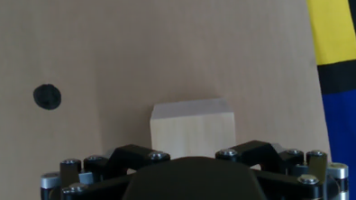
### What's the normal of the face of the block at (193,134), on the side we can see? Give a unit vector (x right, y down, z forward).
x=-0.01, y=0.06, z=-1.00

